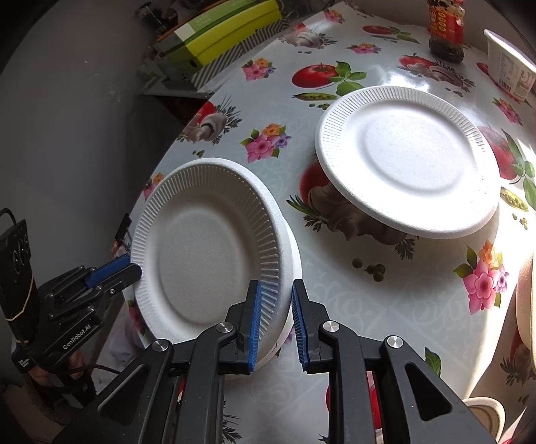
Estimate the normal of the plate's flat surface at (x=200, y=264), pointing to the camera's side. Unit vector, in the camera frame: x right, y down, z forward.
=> [-0.41, -0.15, -0.90]
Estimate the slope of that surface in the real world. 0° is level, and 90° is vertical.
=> 12 degrees
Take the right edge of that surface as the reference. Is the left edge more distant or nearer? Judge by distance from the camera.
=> more distant
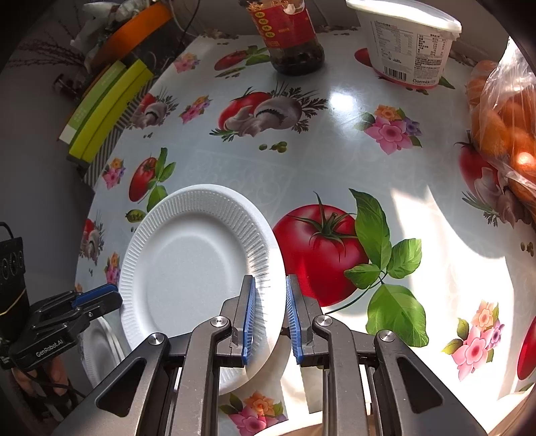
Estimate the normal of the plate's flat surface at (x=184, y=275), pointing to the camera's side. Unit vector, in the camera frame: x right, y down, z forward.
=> [-0.35, -0.33, -0.88]
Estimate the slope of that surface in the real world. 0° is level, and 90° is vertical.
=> 1 degree
